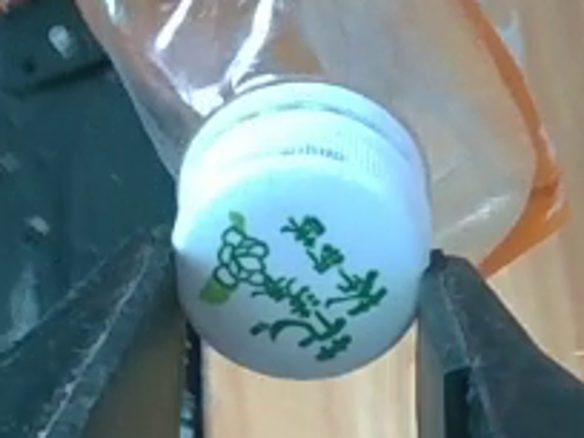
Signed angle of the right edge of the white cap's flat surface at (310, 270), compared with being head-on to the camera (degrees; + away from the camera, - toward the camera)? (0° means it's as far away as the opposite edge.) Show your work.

Normal (right, down, forward): x=-0.02, y=0.37, z=-0.93
Result: 0

